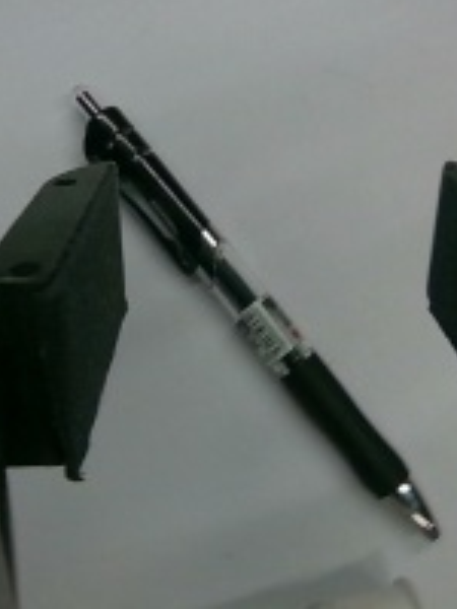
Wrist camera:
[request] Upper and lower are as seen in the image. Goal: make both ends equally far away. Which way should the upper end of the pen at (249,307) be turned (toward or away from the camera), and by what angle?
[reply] Turn it toward the camera by 5 degrees.
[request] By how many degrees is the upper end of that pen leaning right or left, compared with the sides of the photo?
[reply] Left by 39 degrees.
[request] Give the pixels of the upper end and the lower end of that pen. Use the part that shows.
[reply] (74,92) and (435,538)
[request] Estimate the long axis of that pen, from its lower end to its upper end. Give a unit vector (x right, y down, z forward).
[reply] (-0.62, -0.78, 0.09)
